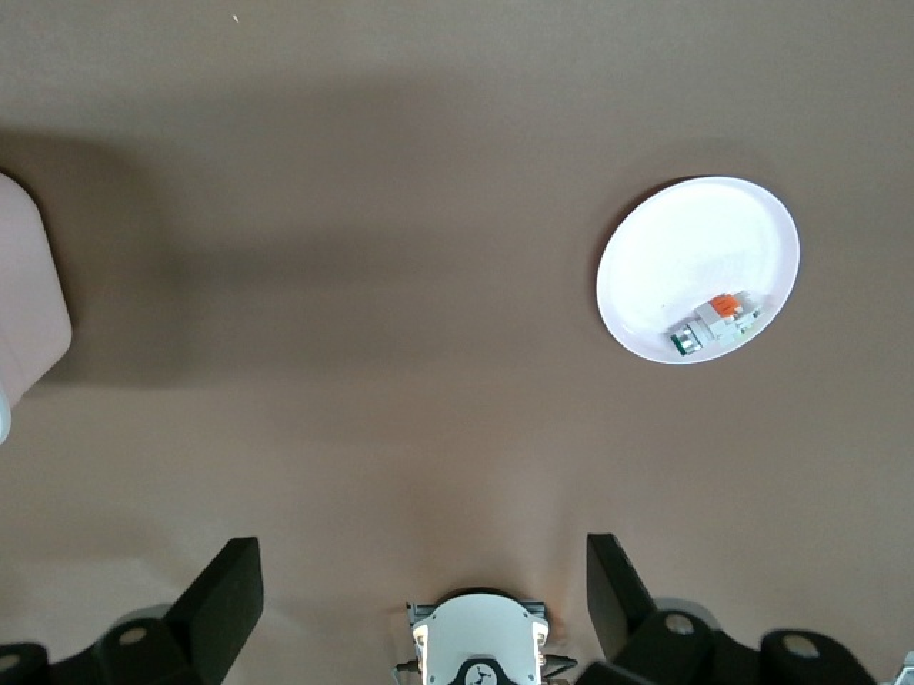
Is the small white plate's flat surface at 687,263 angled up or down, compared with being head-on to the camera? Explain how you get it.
Normal (right, down, forward): [0.01, 0.48, -0.88]
Result: down
